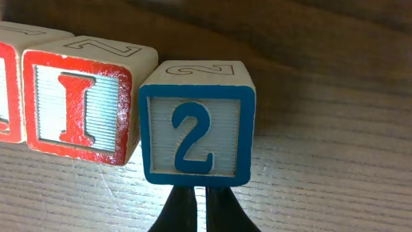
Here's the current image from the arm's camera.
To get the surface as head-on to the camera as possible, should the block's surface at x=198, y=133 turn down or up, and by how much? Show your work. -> Normal (right, down, forward): x=-0.01, y=0.34, z=-0.94
Result: turn it 24 degrees up
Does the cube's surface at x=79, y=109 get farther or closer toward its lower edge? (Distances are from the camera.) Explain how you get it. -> Normal (right, down, forward): x=-0.04, y=0.38, z=-0.92
Result: farther
